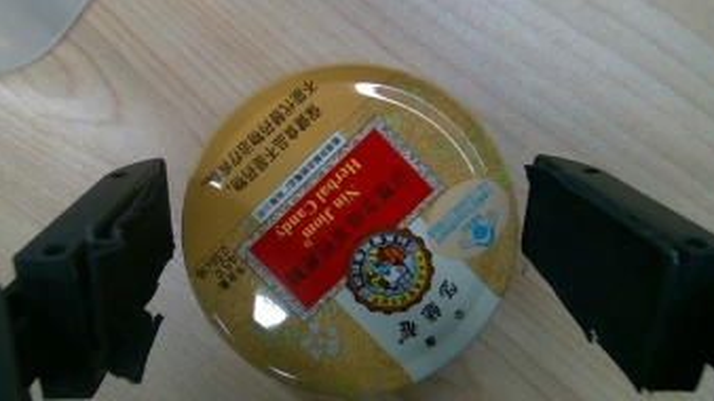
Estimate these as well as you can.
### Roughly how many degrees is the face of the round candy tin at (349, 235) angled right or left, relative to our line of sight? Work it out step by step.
Normal (right, down, forward): (0.09, 0.15, -0.98)
Result: right by 4°

